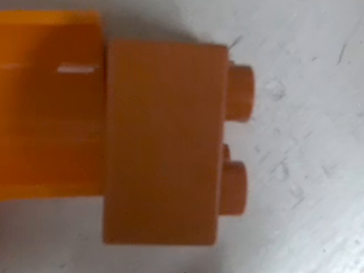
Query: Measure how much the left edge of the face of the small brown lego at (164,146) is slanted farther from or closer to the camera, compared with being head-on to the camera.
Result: closer to the camera by 1°
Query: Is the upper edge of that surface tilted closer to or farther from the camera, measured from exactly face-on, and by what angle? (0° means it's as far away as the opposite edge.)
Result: closer to the camera by 12°
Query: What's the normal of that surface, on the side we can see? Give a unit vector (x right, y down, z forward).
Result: x=0.05, y=0.19, z=-0.98
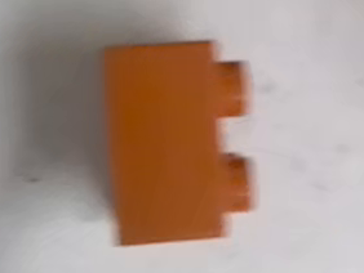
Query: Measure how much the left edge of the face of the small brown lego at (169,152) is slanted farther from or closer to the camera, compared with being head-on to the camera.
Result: 0°
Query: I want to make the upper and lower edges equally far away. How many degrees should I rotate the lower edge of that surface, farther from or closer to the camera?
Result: turn it closer to the camera by 2°
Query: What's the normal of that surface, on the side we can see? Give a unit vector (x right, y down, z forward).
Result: x=0.02, y=0.02, z=-1.00
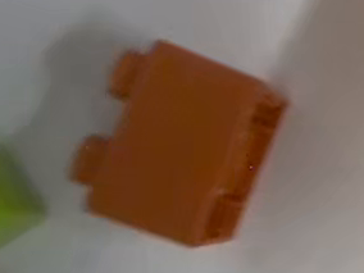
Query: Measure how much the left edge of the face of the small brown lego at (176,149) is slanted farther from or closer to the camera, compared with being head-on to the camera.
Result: farther from the camera by 15°
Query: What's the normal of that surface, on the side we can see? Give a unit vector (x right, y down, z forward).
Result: x=-0.26, y=-0.07, z=-0.96
